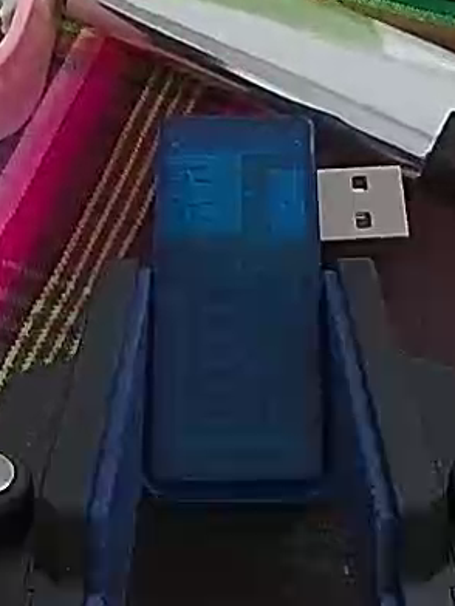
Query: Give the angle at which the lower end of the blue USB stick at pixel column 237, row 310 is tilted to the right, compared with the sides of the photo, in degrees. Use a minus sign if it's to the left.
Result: 0
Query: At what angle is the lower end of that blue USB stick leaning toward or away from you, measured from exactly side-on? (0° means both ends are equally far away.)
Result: toward by 22 deg
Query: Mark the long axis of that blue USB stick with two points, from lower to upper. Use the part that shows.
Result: column 236, row 503 and column 238, row 116
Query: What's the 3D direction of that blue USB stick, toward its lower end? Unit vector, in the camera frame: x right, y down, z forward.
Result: (-0.01, 0.93, -0.36)
